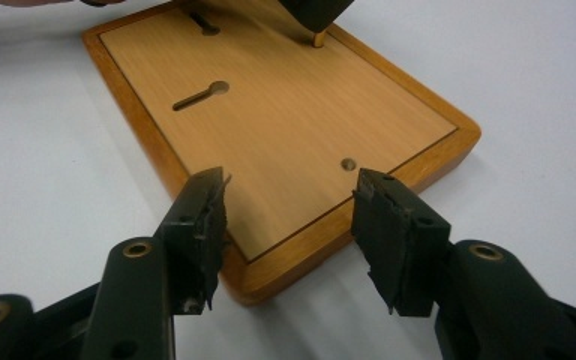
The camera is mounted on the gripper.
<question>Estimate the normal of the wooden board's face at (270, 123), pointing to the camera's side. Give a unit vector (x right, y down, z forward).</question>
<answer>[0.05, -0.55, -0.84]</answer>
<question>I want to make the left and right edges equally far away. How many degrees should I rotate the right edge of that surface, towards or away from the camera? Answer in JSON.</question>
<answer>{"turn": "none", "degrees": 0}</answer>
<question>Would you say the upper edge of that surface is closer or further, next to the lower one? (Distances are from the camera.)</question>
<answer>further</answer>
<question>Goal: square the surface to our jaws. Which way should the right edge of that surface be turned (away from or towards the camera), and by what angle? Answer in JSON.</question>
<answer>{"turn": "away", "degrees": 2}</answer>
